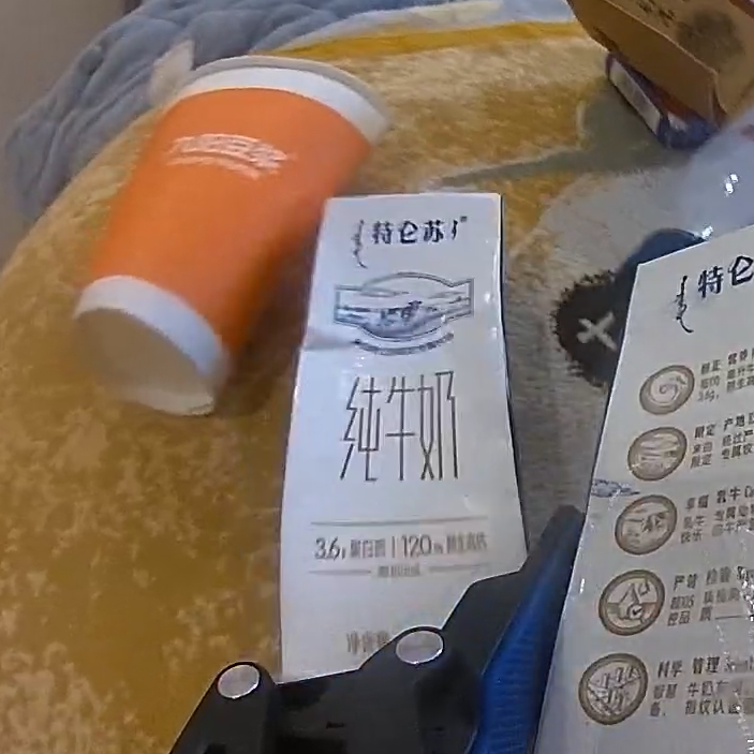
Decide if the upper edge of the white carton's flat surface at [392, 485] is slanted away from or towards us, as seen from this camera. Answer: away
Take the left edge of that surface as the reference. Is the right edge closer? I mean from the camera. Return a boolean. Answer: true
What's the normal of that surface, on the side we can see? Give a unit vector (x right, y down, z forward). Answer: (-0.18, -0.60, -0.78)
